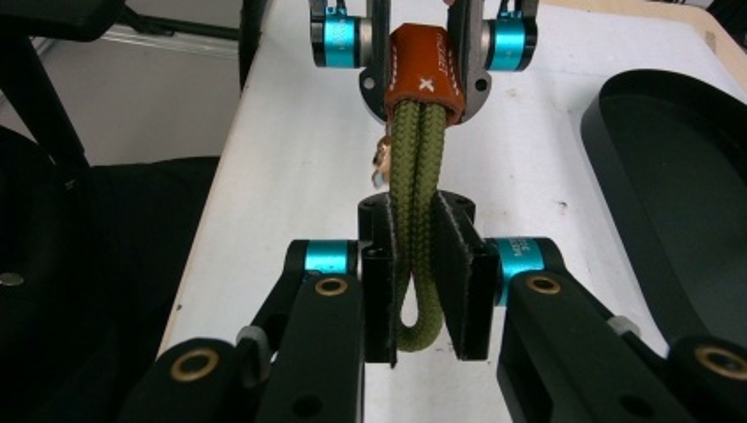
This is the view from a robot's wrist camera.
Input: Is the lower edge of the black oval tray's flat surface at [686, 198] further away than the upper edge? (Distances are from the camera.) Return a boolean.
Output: False
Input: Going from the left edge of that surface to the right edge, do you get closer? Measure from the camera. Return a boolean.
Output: False
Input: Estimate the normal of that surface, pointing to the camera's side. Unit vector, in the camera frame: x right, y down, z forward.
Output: x=0.11, y=-0.54, z=-0.83
